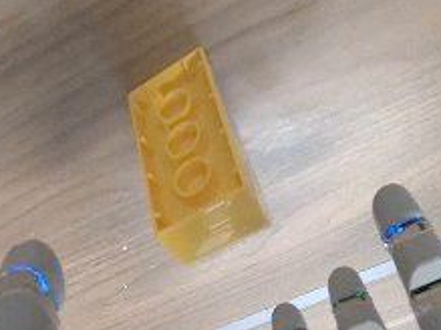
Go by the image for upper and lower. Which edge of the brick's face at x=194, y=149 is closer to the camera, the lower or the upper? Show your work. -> Normal (right, down, forward): x=-0.38, y=-0.58, z=-0.72
Result: Lower.
